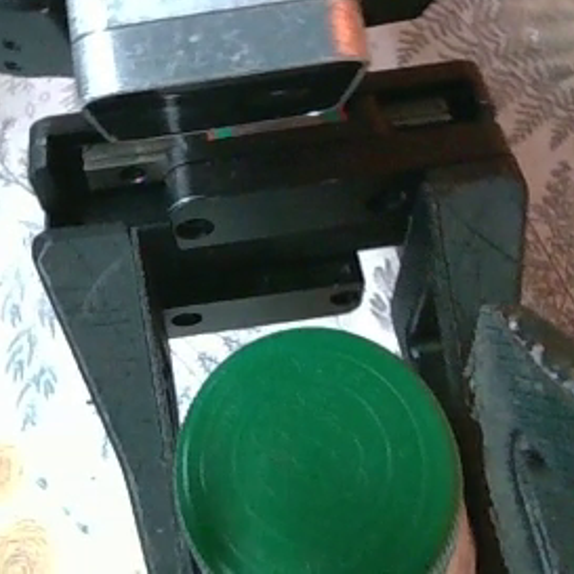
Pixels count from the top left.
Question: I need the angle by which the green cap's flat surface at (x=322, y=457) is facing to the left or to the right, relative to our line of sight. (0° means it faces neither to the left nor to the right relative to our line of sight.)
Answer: left by 2 degrees

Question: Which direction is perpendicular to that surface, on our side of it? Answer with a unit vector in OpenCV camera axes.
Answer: x=-0.07, y=-0.23, z=-0.97

